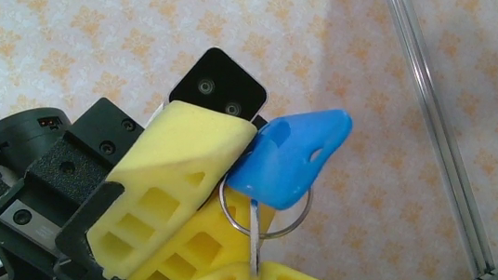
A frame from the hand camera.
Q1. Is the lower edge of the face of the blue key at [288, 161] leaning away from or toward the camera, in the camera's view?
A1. toward

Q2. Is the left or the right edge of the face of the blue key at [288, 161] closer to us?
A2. right

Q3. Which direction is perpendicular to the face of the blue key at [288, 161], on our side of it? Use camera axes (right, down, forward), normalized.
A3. (-0.78, -0.57, -0.25)

